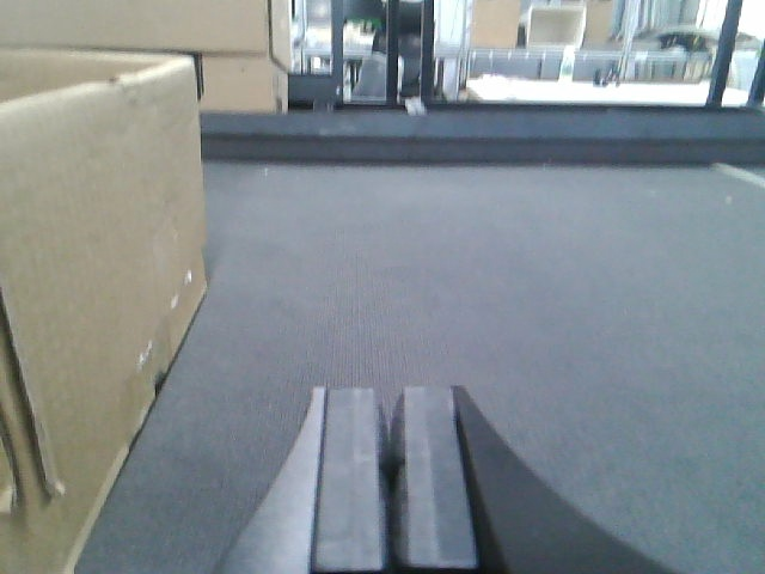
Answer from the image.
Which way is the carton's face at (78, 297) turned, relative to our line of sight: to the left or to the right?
Right

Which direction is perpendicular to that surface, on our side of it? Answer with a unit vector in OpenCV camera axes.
[1.00, 0.04, 0.07]

